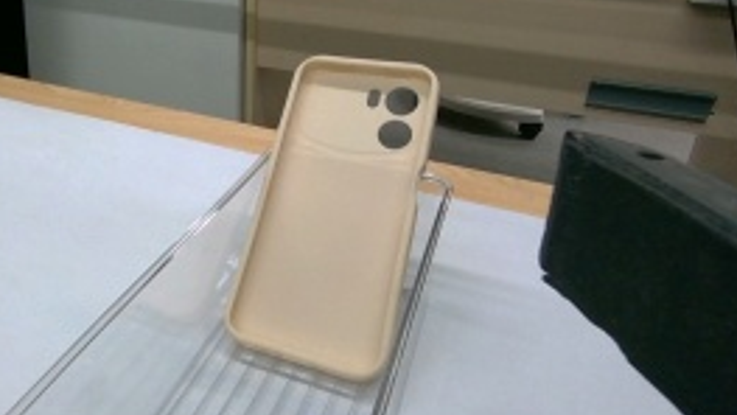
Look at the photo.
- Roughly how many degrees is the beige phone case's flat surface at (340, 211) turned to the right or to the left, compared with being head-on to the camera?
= to the left by 4°
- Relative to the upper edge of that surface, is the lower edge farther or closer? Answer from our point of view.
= closer
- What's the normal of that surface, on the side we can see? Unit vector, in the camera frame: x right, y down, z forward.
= [-0.03, -0.38, -0.92]
